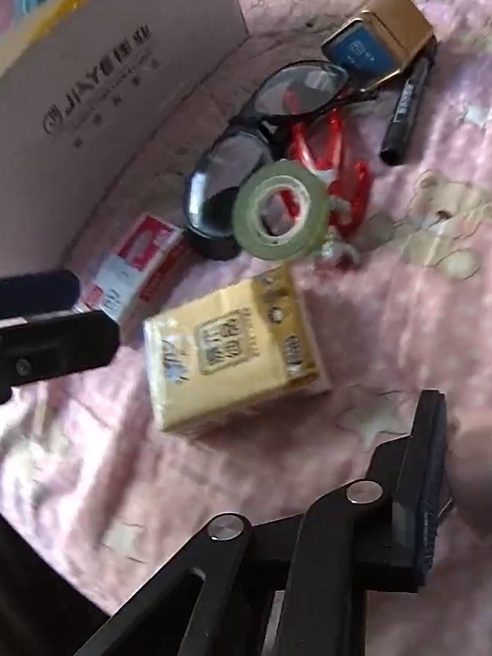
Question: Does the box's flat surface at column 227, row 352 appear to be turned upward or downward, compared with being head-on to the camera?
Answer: up

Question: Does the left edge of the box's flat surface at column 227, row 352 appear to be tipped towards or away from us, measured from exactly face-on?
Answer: away

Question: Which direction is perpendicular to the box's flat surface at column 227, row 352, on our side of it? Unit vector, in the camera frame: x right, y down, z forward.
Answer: (-0.39, -0.40, -0.83)

